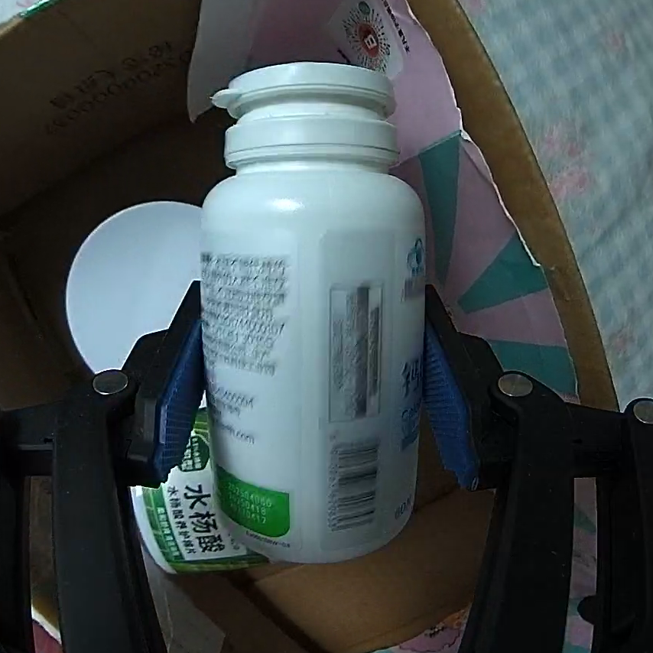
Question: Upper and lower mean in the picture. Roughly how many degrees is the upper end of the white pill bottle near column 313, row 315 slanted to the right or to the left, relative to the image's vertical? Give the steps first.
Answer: Ends: upper column 301, row 62; lower column 325, row 562
Result: left by 3°

